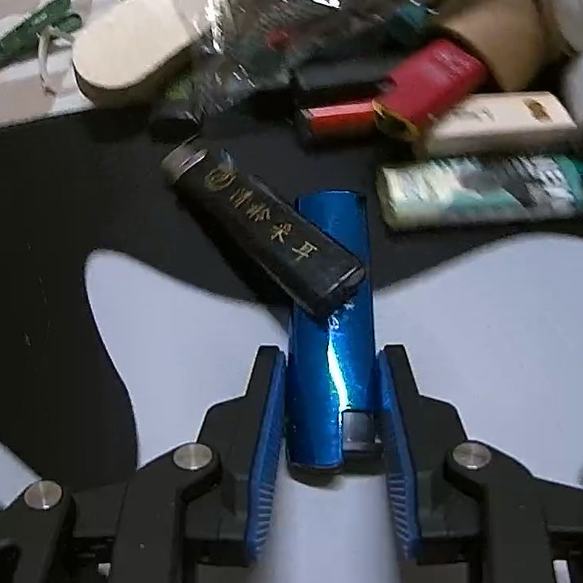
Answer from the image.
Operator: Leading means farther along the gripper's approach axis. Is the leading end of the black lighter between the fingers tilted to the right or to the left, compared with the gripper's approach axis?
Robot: to the left
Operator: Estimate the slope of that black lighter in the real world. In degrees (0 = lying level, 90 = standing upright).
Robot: 6°
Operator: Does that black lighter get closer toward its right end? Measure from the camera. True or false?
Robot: true
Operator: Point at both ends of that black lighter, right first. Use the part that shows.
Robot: (348, 302) and (174, 148)
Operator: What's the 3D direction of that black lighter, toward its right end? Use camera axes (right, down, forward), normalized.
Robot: x=0.65, y=0.60, z=-0.47
